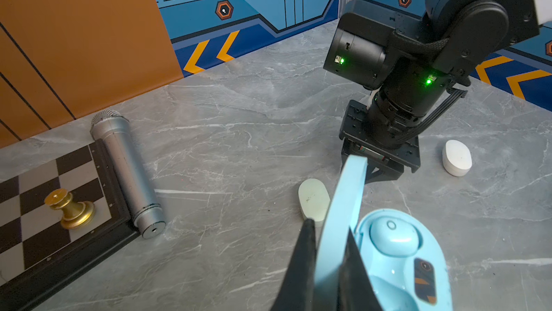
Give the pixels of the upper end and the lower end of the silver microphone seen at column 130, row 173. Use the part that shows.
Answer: column 104, row 109 and column 156, row 235
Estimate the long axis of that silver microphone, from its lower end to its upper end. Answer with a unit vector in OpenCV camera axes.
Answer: (-0.60, -0.64, 0.48)
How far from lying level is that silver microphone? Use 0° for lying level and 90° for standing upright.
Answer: 4 degrees
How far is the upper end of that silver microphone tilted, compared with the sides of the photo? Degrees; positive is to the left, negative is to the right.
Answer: 22
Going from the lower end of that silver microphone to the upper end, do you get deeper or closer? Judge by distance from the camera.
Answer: Deeper
